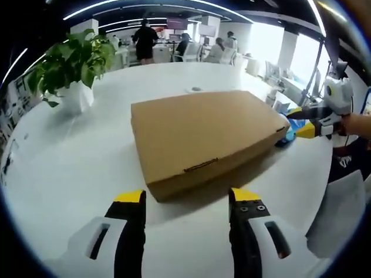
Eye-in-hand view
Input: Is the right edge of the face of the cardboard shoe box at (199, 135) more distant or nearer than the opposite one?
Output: More distant
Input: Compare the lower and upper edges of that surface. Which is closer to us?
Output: The lower edge
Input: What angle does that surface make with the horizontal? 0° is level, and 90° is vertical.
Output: 4°
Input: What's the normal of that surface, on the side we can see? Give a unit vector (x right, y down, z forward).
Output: (0.10, -0.65, -0.75)
